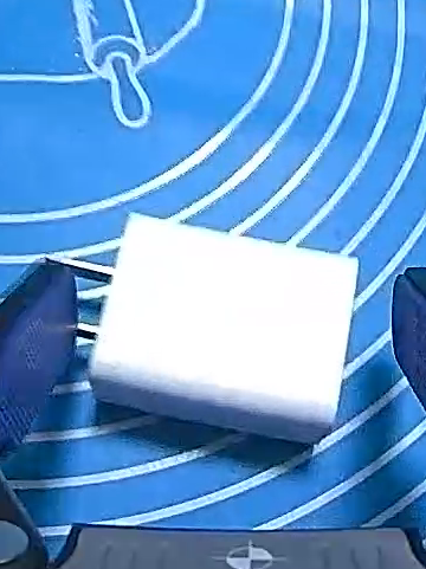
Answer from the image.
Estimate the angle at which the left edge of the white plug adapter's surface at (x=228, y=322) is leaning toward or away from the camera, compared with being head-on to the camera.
toward by 2°
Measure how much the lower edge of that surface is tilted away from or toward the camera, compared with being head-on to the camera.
toward by 17°
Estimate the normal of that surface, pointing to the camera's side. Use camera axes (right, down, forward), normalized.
x=0.02, y=-0.33, z=-0.94
